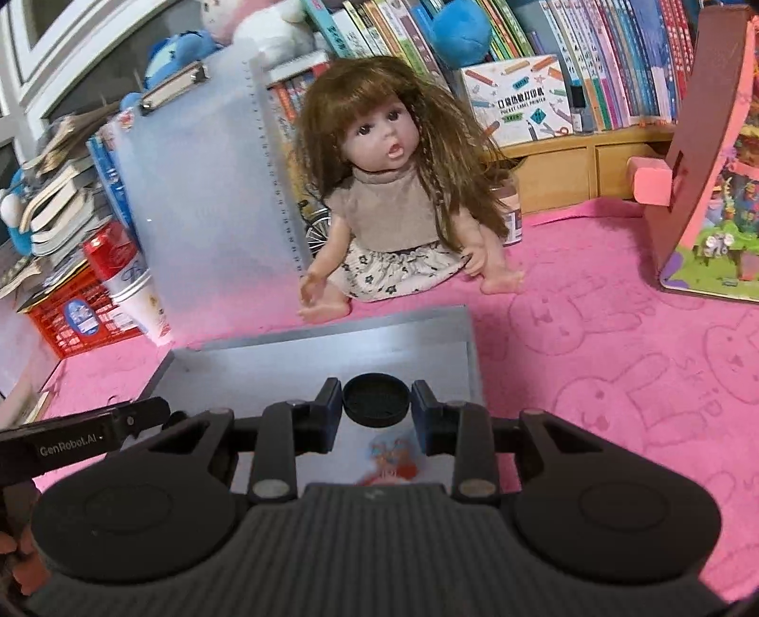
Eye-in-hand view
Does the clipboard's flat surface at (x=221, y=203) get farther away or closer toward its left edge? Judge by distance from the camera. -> Farther away
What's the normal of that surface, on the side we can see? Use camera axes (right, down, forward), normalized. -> (-0.14, 0.35, -0.93)
